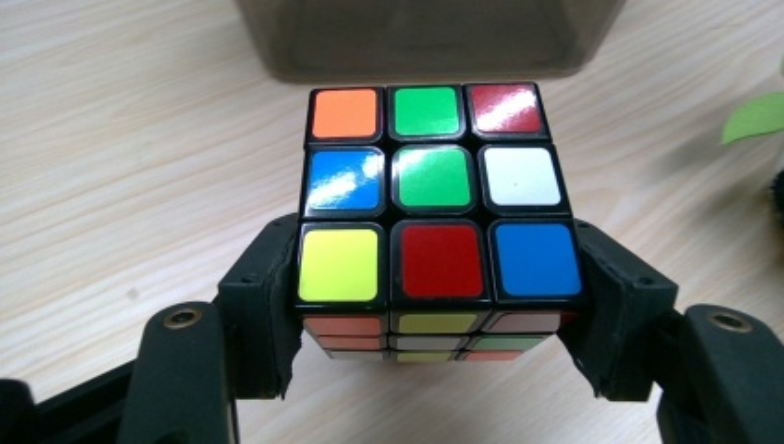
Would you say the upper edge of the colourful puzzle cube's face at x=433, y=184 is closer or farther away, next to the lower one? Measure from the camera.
Farther away.
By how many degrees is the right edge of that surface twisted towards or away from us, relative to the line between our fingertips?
Towards us by 2°.
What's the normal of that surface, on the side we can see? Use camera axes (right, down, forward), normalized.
(-0.04, -0.46, -0.89)
